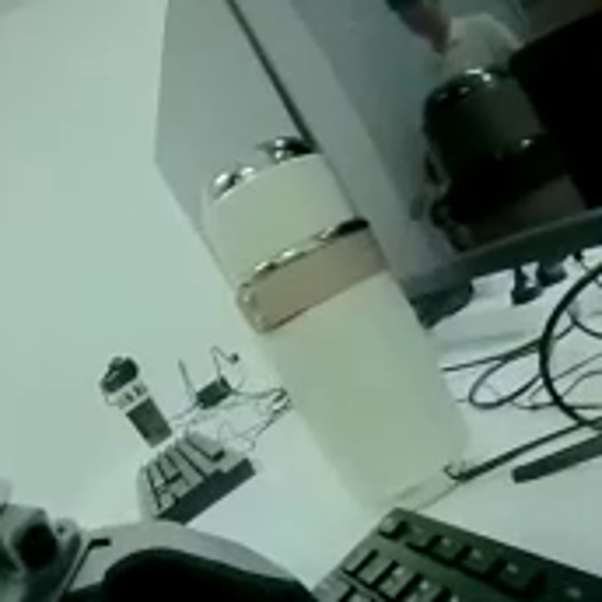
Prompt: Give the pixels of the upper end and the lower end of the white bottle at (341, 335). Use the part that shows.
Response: (248, 154) and (427, 501)

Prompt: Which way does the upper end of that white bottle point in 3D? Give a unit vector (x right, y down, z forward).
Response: (-0.47, -0.88, -0.01)

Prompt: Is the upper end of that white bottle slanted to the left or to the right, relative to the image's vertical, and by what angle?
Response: To the left by 27 degrees.

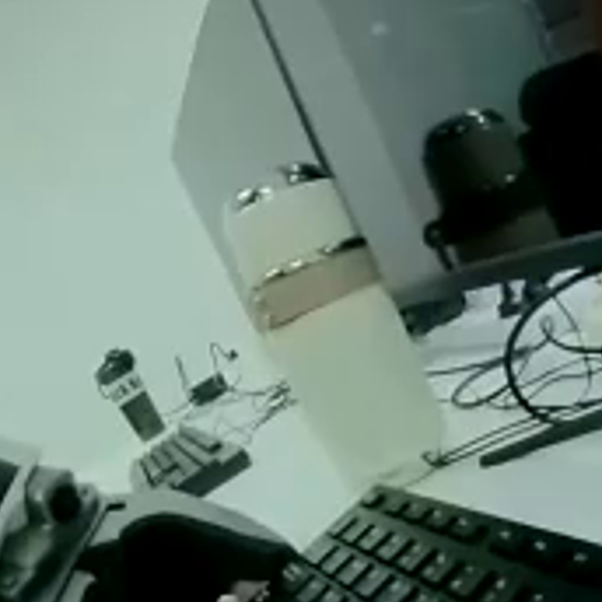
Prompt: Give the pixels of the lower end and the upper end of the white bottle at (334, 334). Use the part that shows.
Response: (405, 479) and (263, 176)

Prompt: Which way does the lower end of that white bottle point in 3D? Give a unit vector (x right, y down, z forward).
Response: (0.42, 0.91, 0.01)

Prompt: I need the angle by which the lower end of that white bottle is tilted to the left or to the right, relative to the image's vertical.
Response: To the right by 25 degrees.

